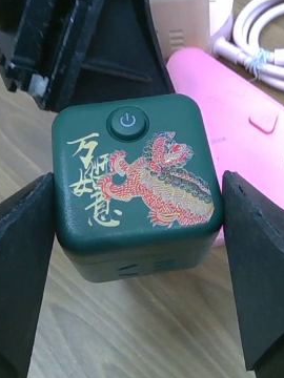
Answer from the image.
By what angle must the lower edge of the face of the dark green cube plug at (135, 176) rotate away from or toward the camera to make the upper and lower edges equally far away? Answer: Turn it 21 deg away from the camera
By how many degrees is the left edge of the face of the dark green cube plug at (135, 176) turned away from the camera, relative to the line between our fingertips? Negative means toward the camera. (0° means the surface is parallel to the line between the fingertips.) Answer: -2
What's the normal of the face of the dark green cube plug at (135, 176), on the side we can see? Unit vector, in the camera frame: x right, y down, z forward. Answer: x=0.00, y=-0.33, z=-0.94
